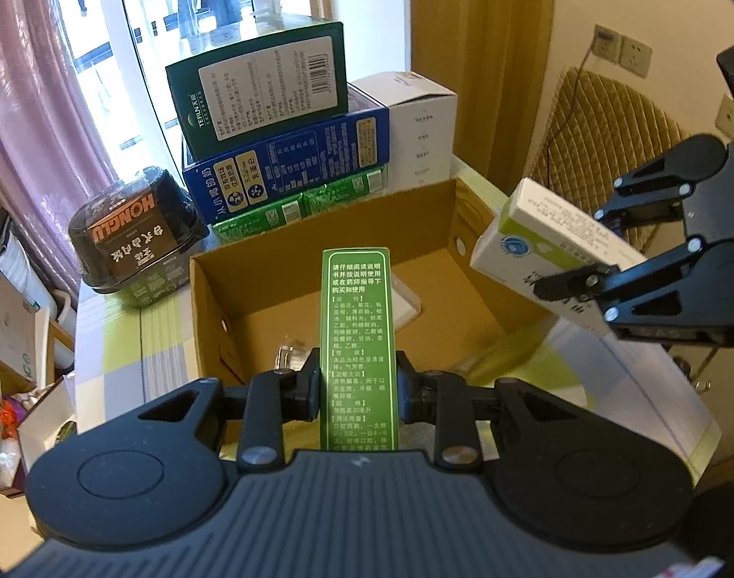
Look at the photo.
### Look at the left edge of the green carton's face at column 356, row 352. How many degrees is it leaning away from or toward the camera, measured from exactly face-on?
1° away.

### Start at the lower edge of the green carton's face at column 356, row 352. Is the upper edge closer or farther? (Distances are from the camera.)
Farther.

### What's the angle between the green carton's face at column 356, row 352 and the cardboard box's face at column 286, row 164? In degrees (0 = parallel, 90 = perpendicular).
76°.

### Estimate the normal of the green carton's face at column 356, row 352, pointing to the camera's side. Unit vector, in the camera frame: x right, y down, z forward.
x=0.01, y=-0.41, z=-0.91

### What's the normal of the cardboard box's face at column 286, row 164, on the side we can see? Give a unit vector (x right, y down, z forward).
x=0.46, y=0.69, z=-0.56

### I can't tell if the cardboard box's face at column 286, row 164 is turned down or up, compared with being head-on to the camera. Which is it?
Down.

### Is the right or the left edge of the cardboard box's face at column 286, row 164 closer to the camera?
Left.

